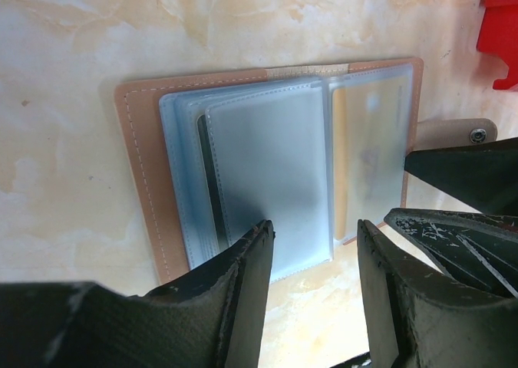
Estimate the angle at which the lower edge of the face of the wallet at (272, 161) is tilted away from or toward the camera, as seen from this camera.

Away by 17 deg.

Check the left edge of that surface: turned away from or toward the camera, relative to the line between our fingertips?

Toward.

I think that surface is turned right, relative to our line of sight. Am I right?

Yes.

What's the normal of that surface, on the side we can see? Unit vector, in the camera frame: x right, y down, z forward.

(0.46, 0.31, -0.83)

